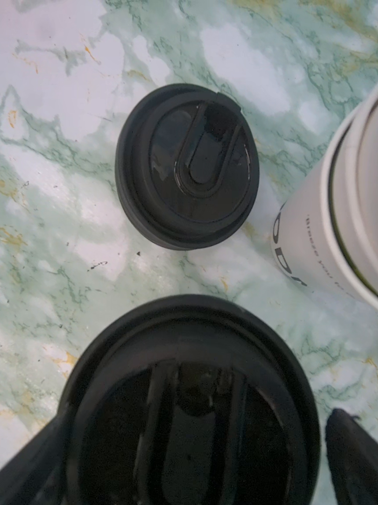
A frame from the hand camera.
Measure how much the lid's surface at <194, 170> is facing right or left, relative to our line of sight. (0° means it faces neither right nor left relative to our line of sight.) right by 18°
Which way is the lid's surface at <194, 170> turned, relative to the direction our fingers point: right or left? right
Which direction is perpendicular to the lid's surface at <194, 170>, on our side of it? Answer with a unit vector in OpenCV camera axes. x=0.28, y=0.06, z=-0.96
